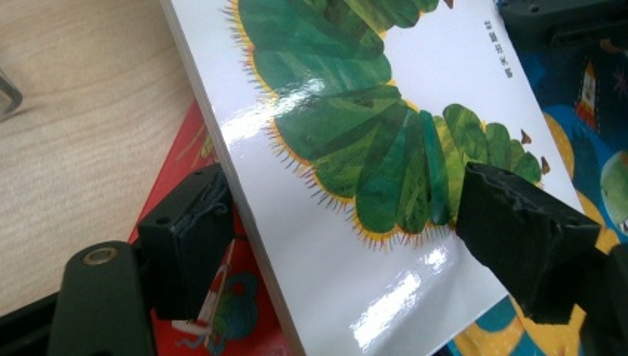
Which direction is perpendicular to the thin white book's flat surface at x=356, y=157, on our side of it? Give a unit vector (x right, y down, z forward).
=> [0.37, -0.14, -0.92]
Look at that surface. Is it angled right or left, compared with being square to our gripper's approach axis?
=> Right.
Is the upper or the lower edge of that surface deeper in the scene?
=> Upper.
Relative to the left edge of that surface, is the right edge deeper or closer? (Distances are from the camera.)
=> Deeper.
